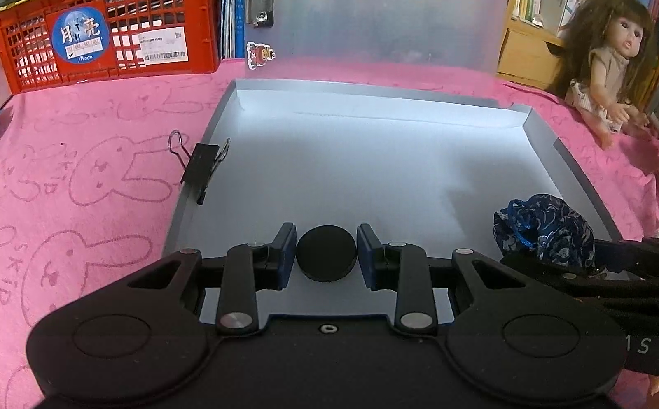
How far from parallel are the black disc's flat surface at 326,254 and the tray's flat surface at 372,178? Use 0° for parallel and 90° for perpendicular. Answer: 15 degrees
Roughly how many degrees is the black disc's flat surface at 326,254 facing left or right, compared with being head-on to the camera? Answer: left by 3 degrees
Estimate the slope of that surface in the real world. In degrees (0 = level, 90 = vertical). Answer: 16 degrees
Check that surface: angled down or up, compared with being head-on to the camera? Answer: up
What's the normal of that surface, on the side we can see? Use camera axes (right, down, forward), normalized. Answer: (-0.05, -0.41, -0.91)
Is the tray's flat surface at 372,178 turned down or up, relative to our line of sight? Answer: up
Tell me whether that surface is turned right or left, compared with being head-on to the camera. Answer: right
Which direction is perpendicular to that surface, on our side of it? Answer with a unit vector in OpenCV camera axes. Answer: (0.10, -0.60, -0.79)
